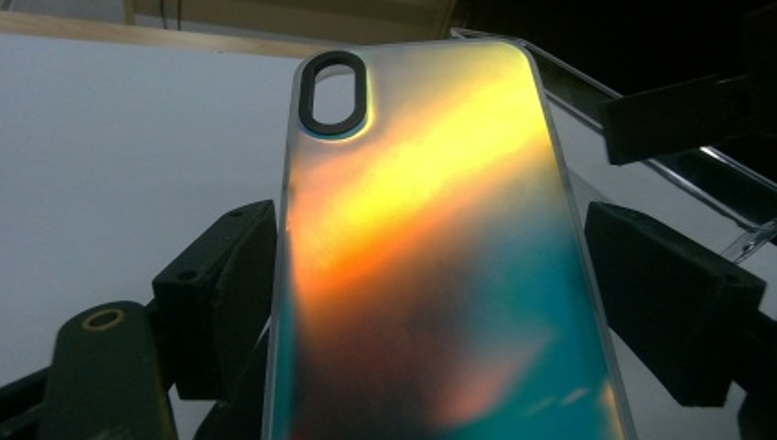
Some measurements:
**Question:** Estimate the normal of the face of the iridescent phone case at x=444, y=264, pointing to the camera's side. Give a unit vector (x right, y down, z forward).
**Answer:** x=-0.01, y=-0.35, z=-0.94

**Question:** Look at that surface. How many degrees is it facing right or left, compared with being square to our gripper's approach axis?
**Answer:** 1° left

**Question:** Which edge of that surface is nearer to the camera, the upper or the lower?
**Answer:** Lower

